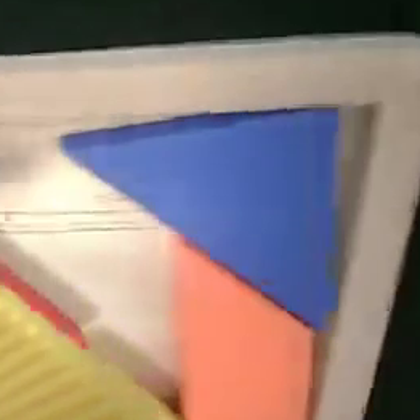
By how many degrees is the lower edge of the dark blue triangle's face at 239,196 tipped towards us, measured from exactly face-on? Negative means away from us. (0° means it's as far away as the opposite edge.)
-32
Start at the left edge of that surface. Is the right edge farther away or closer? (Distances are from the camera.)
Farther away.
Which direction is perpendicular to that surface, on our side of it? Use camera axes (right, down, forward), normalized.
[0.26, 0.53, -0.81]
